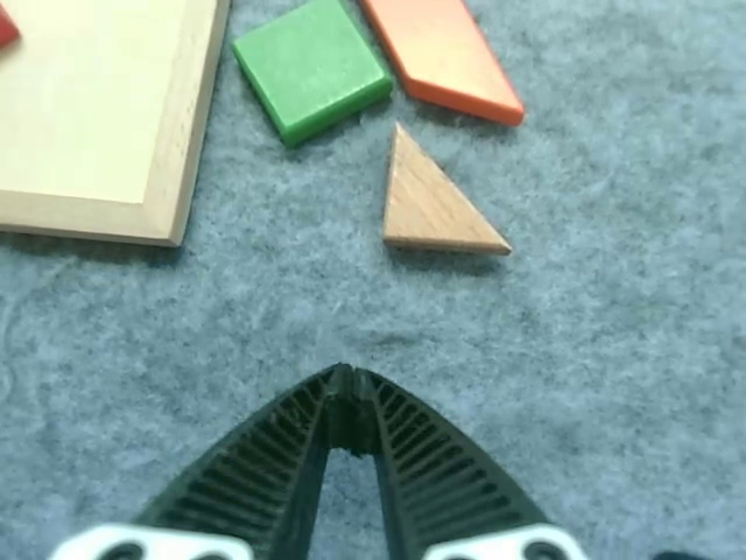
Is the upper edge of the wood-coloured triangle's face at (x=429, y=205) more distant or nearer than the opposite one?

More distant

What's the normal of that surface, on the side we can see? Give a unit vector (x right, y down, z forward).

x=-0.05, y=-0.23, z=-0.97

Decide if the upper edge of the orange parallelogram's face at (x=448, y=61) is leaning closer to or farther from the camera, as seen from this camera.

Farther

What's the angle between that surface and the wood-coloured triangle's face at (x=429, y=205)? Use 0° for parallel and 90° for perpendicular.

1 degree

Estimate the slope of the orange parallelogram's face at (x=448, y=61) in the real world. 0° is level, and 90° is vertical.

2 degrees

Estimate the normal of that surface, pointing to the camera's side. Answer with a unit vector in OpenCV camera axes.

x=-0.03, y=-0.23, z=-0.97

